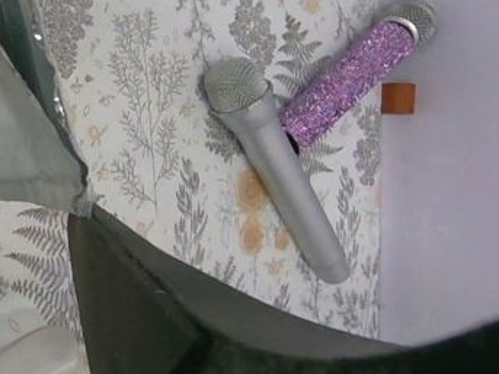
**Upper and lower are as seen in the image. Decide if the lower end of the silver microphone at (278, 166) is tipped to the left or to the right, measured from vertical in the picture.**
Right.

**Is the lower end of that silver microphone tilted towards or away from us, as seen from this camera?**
Away.

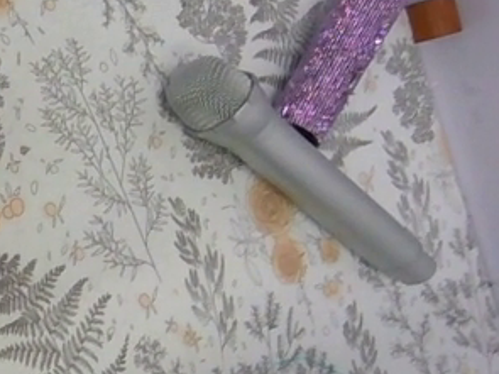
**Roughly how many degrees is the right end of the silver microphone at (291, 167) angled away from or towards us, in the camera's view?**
Away by 39 degrees.

